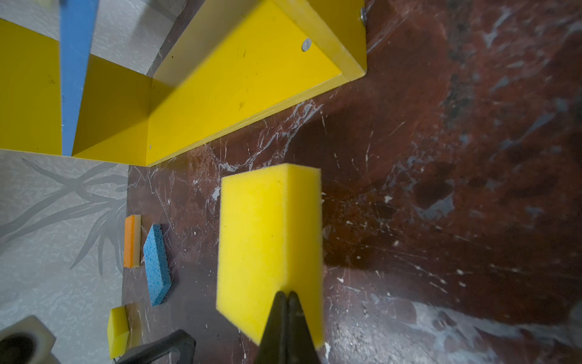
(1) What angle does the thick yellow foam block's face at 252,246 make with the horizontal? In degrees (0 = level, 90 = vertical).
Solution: 5 degrees
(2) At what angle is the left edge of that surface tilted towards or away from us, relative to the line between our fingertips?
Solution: away from us by 48 degrees
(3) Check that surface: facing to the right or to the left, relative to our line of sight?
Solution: to the left
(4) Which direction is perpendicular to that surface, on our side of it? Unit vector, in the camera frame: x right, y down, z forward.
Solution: [-0.72, -0.09, -0.69]
